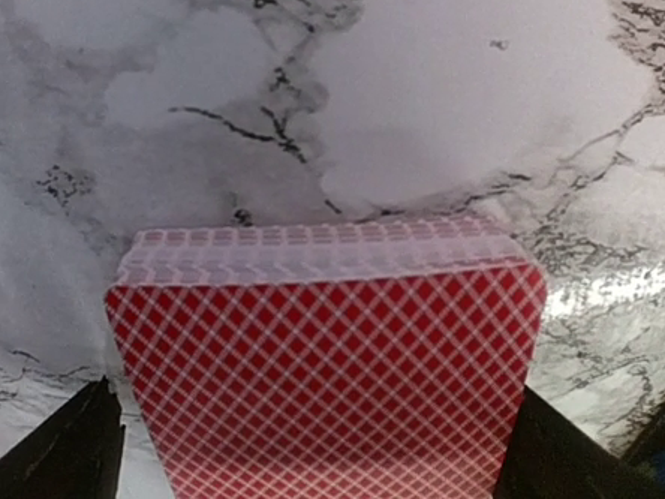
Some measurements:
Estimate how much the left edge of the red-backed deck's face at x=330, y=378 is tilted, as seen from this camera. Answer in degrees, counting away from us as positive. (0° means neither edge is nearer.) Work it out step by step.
Normal (right, down, forward): x=0.04, y=0.49, z=-0.87
Result: -3
